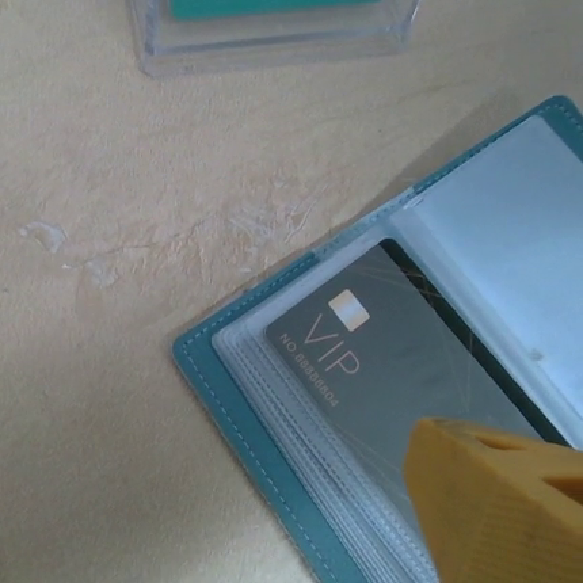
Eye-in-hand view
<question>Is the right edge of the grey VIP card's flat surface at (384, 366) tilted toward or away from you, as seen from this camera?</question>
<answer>away</answer>
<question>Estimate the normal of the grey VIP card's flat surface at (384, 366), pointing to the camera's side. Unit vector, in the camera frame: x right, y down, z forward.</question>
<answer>(0.30, -0.21, -0.93)</answer>
